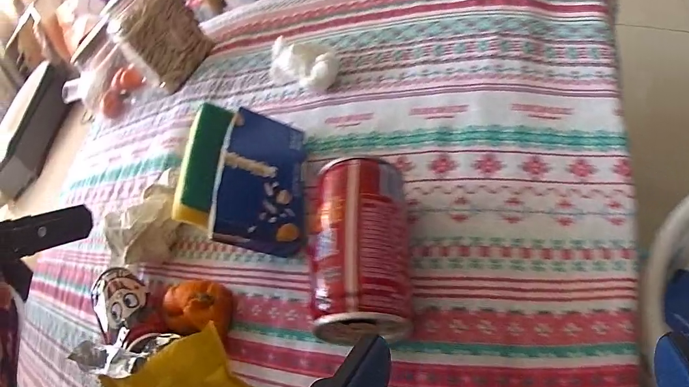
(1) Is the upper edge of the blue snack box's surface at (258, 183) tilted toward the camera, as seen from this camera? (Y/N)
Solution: N
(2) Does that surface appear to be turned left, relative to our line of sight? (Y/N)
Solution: N
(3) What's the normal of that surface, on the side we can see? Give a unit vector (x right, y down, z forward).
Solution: x=0.52, y=-0.50, z=-0.69
